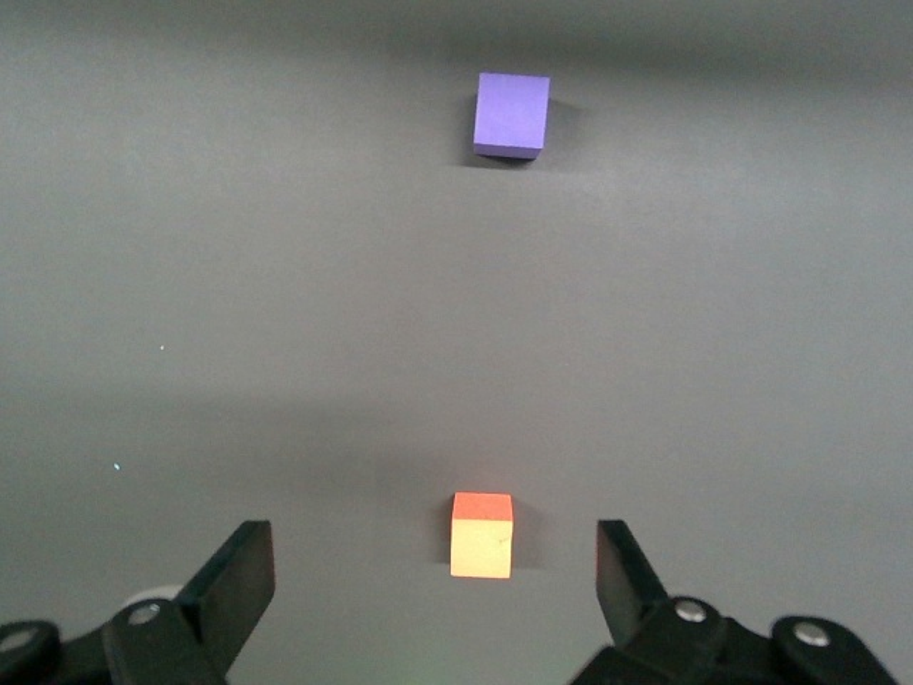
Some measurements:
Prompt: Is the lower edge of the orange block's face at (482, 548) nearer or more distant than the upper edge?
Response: More distant.

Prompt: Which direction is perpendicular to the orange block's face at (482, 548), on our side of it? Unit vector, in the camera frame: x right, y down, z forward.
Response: [-0.02, 0.14, -0.99]

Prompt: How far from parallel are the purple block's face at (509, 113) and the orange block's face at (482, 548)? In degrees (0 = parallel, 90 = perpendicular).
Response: 8°.

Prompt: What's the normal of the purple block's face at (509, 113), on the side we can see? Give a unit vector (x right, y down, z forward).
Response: [-0.06, 0.28, -0.96]

